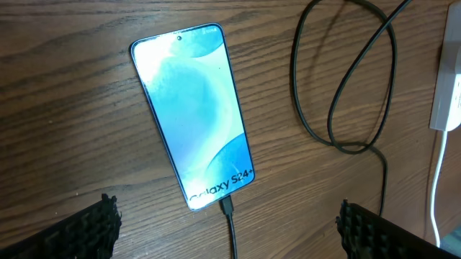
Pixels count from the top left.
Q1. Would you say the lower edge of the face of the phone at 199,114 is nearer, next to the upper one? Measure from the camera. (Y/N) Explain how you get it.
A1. Normal (right, down, forward): [0.43, 0.25, -0.87]
Result: N

